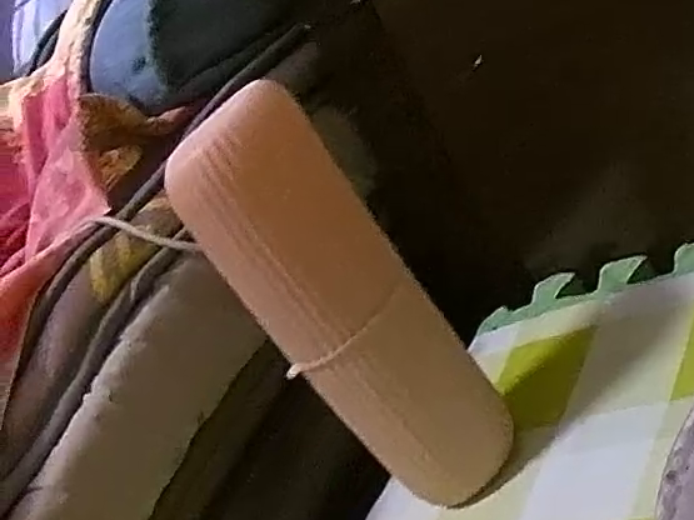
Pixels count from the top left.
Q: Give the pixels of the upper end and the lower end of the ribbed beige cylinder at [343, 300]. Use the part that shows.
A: [221, 105] and [483, 487]
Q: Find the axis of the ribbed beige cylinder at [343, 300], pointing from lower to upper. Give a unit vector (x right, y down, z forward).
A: [-0.57, -0.77, -0.30]
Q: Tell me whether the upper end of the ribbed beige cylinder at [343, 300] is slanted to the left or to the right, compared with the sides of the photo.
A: Left.
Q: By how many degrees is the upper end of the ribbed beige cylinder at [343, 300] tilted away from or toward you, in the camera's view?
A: 20 deg toward.
